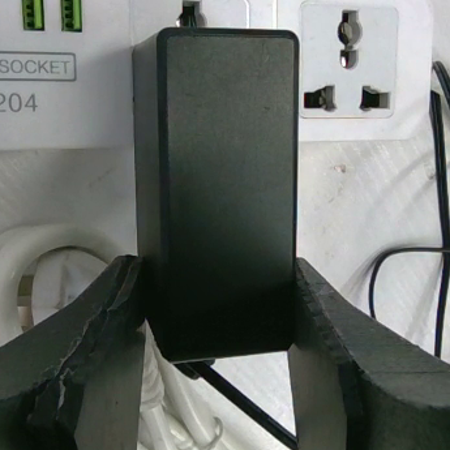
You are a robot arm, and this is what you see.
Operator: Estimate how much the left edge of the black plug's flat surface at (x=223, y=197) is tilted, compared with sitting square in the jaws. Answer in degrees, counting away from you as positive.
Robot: -14
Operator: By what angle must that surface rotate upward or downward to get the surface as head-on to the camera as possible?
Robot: turn it 6° upward
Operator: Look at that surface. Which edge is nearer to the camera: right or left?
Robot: the left edge
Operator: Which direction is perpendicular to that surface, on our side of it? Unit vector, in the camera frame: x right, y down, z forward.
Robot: x=0.22, y=0.15, z=-0.96
